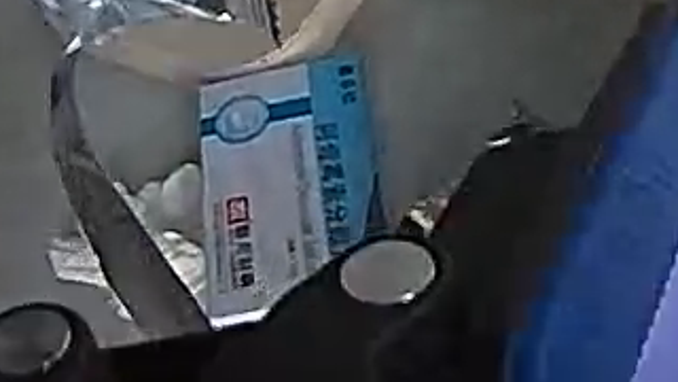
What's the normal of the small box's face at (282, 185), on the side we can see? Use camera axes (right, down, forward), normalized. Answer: (-0.28, -0.61, -0.74)
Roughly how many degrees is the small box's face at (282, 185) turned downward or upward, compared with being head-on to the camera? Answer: 41° upward
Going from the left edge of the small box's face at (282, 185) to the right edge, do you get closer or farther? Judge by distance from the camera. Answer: closer
